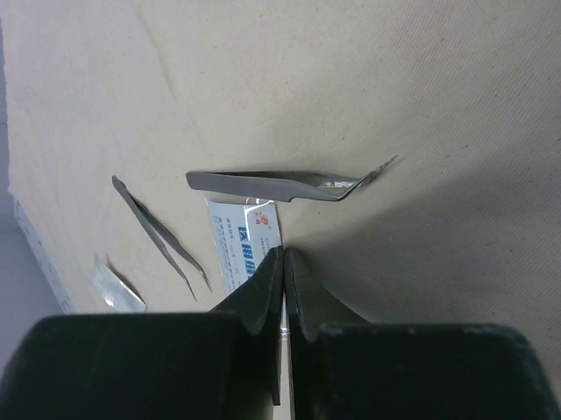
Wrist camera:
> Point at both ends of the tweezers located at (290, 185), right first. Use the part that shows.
(394, 186) and (187, 184)
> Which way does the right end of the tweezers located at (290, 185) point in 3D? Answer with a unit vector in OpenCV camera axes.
(0.72, 0.05, -0.70)
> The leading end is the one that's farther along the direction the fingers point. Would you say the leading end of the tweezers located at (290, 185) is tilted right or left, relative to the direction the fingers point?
left
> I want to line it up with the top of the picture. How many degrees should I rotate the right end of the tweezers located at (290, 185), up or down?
0°
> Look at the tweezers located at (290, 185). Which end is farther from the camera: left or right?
the left end
